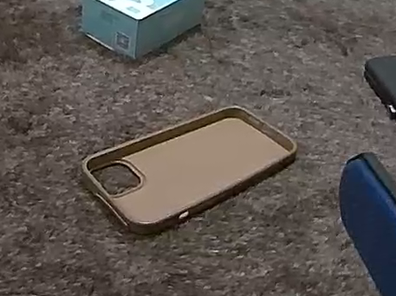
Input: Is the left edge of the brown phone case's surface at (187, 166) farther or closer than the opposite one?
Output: Closer
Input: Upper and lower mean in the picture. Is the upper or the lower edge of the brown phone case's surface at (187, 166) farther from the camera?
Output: Upper
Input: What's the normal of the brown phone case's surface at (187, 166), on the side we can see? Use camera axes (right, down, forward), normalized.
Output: (0.12, -0.80, -0.59)
